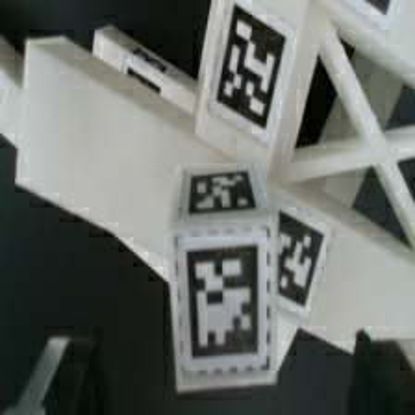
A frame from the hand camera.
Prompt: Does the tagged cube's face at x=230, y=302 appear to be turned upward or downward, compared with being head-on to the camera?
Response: down

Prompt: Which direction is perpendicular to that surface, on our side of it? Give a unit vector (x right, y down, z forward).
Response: [0.02, 0.35, -0.94]

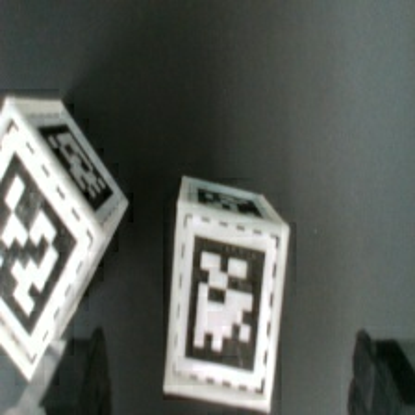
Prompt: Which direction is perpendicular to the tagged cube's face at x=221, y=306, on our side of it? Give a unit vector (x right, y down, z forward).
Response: [0.05, 0.15, -0.99]

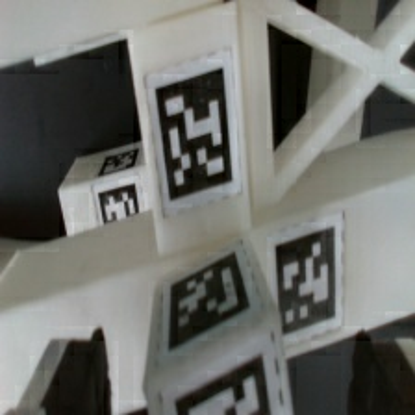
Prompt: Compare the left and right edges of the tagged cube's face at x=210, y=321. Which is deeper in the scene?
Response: left

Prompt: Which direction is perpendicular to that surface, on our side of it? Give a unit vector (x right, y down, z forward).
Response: [-0.30, -0.90, -0.33]

